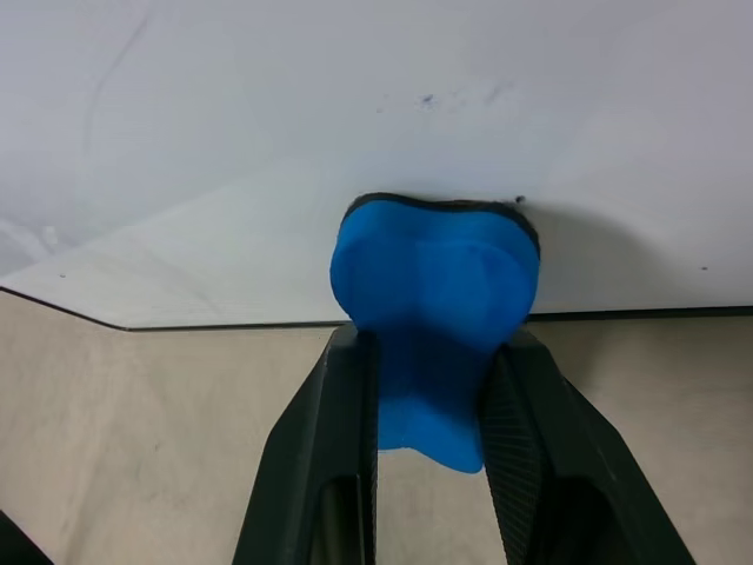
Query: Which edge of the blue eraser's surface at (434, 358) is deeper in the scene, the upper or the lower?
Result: the lower edge
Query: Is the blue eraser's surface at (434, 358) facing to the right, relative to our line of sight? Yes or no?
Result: no
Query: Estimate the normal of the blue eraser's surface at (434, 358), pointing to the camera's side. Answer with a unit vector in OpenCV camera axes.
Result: [-0.25, 0.55, -0.80]
